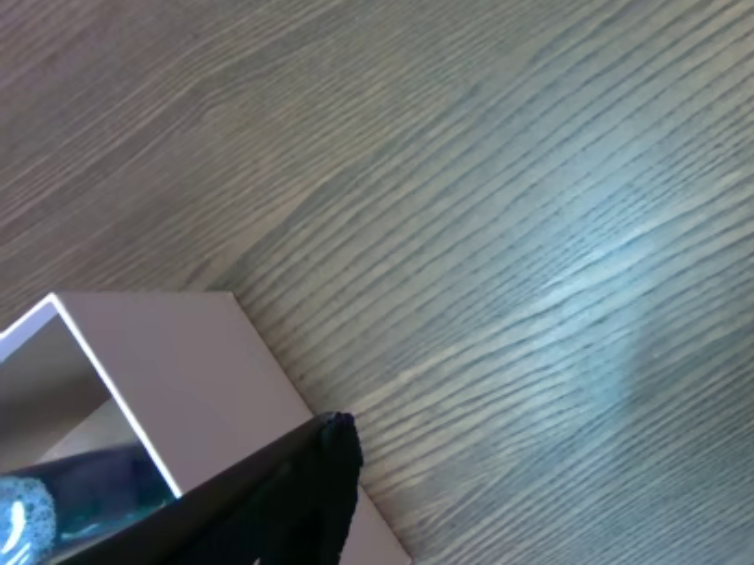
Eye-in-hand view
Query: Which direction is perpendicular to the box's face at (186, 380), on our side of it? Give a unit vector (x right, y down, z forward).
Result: x=0.75, y=-0.55, z=-0.37
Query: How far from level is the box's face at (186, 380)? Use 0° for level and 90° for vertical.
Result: 89 degrees
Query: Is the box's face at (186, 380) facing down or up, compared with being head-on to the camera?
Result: up
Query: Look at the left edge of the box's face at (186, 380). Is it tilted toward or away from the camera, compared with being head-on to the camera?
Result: toward
